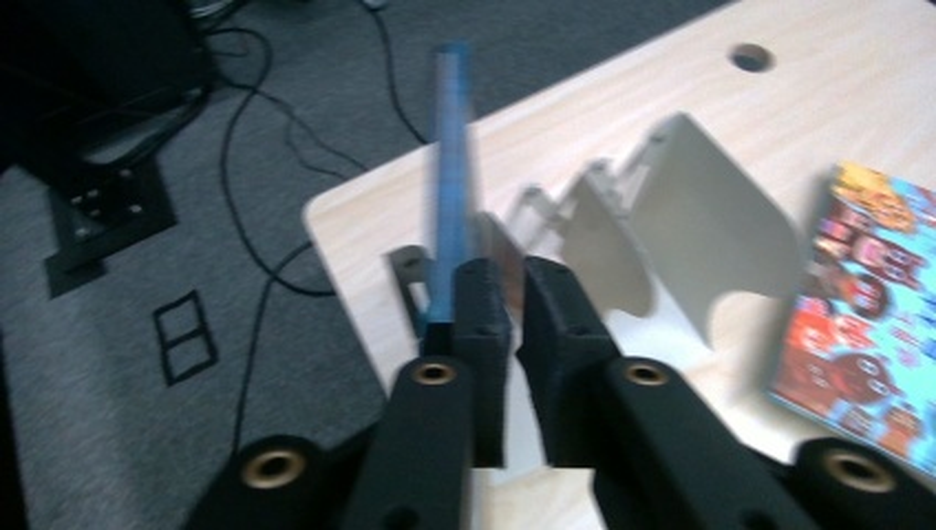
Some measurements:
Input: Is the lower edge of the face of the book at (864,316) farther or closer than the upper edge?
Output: Closer.
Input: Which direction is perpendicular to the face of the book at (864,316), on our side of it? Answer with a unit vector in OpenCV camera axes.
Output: (-0.03, -0.46, -0.89)
